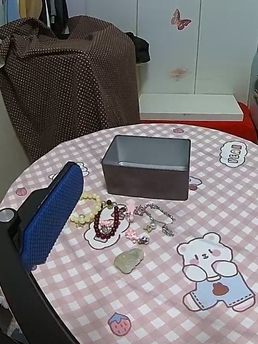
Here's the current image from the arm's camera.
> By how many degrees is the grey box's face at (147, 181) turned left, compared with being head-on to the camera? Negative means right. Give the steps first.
Normal (right, down, forward): (-0.27, 0.62, -0.74)
Result: 16
